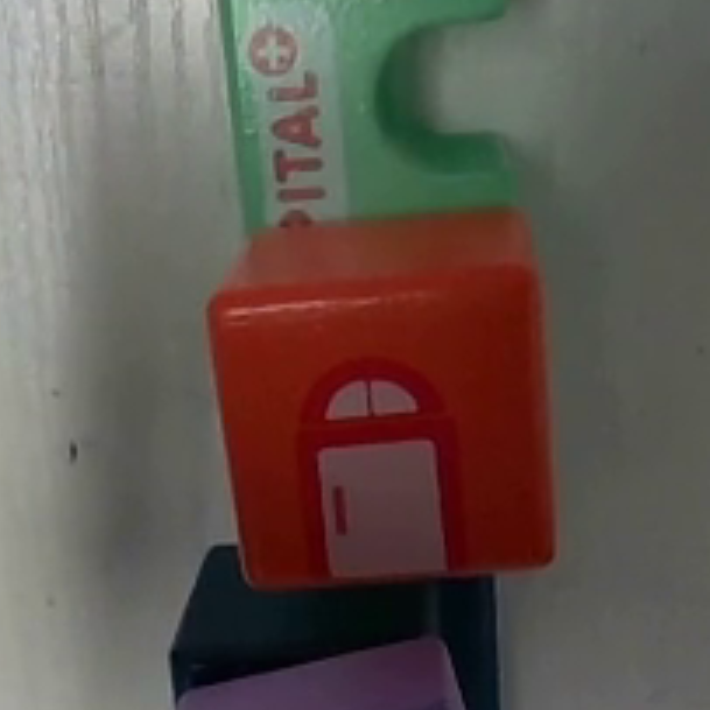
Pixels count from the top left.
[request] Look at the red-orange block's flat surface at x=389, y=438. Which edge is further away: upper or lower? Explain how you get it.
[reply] Normal (right, down, forward): [-0.07, 0.27, -0.96]
Result: The lower edge
